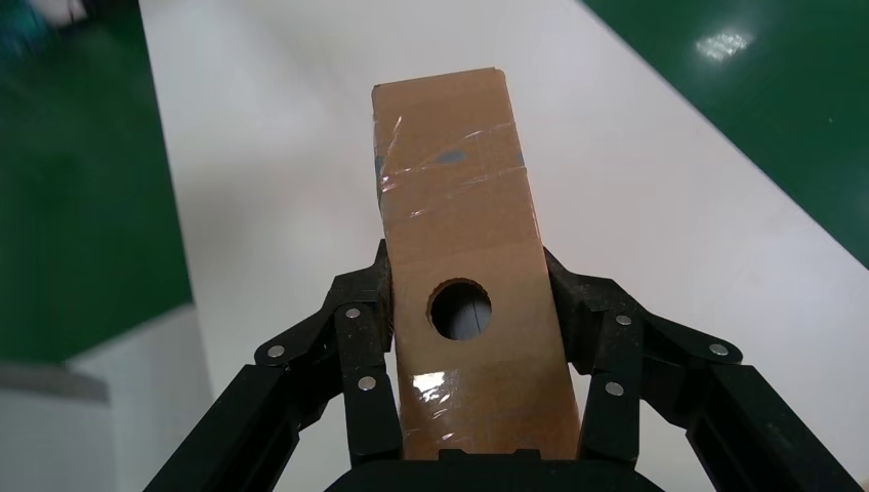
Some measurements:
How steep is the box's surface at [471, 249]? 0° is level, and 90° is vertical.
5°
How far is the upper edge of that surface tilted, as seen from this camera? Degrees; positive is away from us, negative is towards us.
21
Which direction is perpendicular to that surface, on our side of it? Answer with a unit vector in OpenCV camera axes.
[-0.05, -0.36, -0.93]
